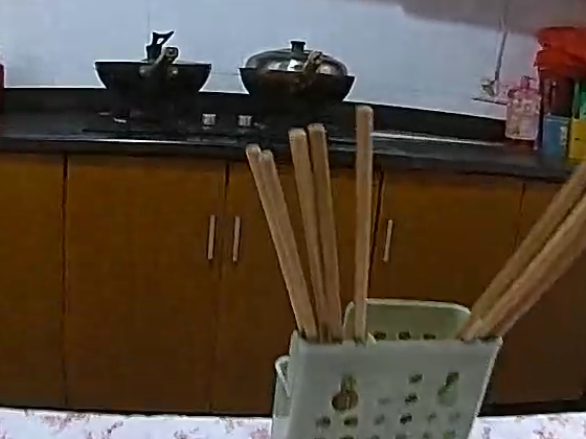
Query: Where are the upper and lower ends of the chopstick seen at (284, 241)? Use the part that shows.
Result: (256, 143) and (310, 339)
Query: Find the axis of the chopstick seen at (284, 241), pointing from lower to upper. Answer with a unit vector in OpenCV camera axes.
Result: [-0.21, -0.82, -0.54]
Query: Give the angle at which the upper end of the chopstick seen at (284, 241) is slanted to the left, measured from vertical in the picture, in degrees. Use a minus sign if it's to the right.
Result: 15
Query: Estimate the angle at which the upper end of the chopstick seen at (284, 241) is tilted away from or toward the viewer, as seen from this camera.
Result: Toward by 35°
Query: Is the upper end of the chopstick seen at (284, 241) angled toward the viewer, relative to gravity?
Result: Yes
